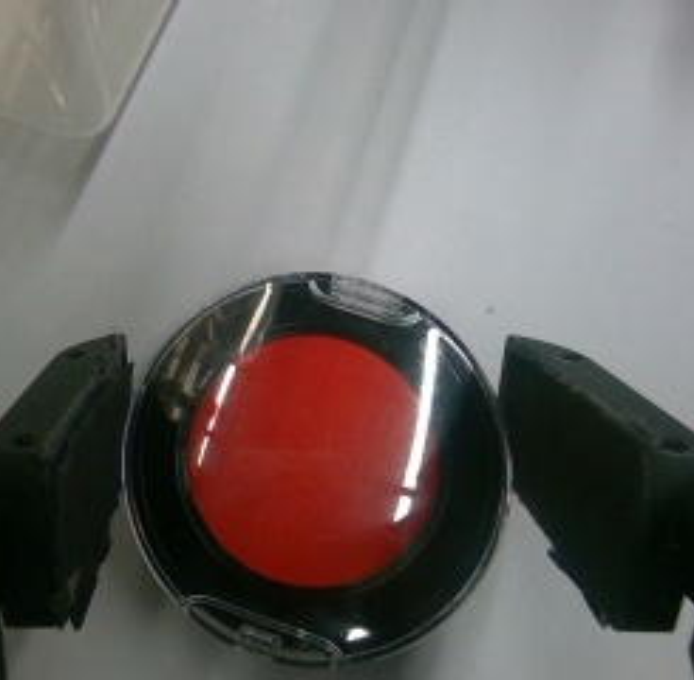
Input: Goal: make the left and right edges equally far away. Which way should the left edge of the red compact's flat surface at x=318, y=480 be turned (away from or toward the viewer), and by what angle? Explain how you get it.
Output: Normal (right, down, forward): [0.14, -0.29, -0.95]
Result: turn it 6° away from the viewer
